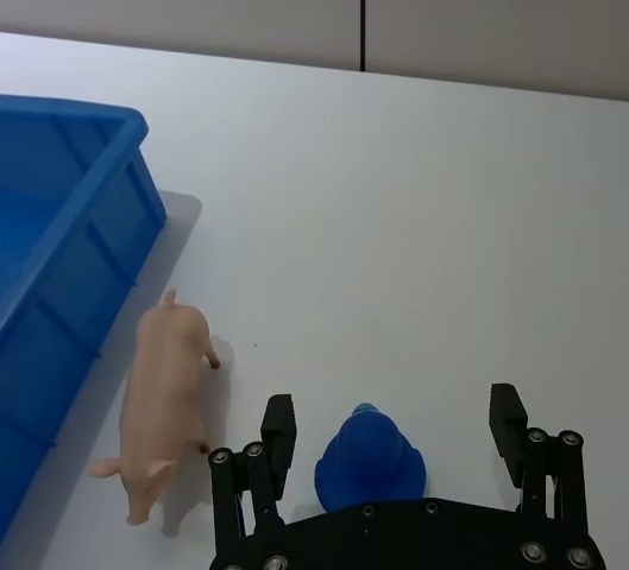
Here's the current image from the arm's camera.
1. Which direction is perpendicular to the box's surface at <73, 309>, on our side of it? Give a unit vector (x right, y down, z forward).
[0.98, 0.15, -0.11]
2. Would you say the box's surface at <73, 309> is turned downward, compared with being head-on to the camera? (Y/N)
Y
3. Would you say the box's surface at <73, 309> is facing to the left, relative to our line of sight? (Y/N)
N
